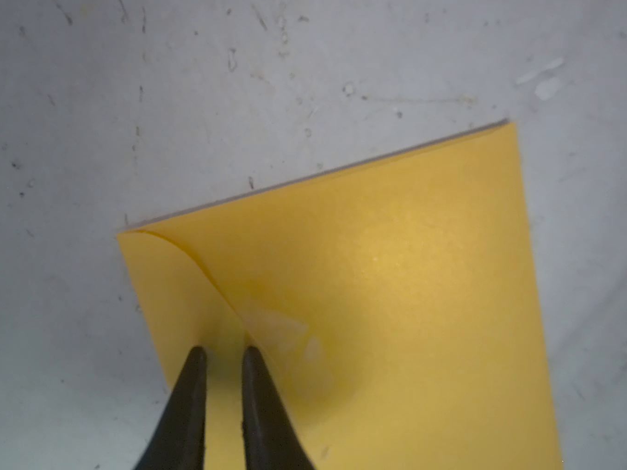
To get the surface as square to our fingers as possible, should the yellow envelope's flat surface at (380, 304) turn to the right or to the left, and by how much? Turn it 6 deg right.
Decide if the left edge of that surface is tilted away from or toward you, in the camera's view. Toward.
